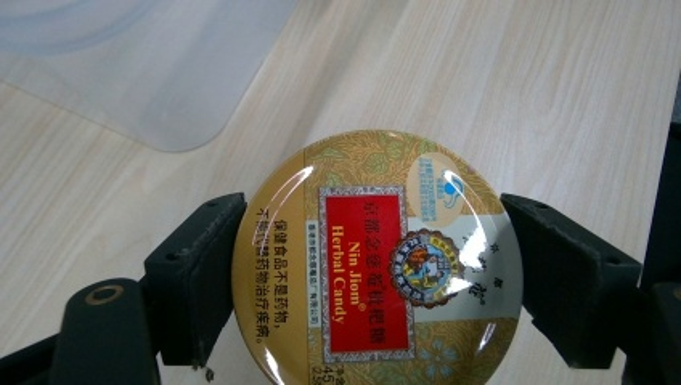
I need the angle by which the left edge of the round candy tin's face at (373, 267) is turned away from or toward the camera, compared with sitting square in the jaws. Toward by 2°
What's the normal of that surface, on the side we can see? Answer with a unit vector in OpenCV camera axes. [0.03, -0.17, -0.99]
